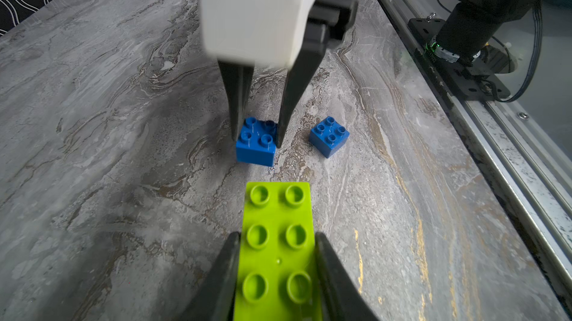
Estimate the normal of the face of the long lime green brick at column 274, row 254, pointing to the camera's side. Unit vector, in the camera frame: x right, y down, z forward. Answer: [0.02, -0.50, -0.86]
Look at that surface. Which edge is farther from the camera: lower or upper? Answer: upper
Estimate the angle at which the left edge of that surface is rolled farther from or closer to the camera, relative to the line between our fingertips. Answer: 0°
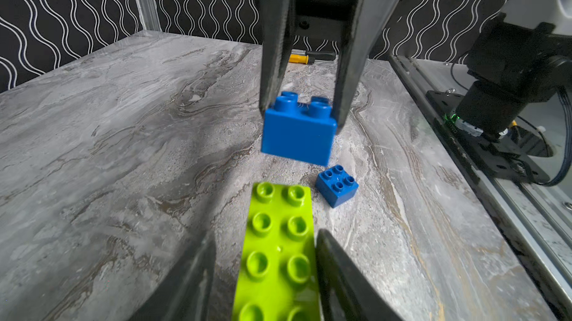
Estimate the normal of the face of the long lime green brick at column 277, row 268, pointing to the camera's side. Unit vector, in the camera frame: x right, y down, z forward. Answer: [0.07, -0.59, -0.80]
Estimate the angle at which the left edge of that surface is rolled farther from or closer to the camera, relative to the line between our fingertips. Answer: 0°
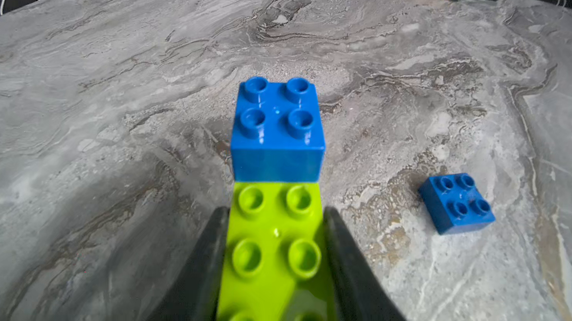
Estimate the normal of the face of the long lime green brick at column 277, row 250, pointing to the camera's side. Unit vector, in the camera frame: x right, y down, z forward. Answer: [0.07, -0.61, -0.79]
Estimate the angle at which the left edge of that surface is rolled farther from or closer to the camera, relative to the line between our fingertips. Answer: closer by 3°
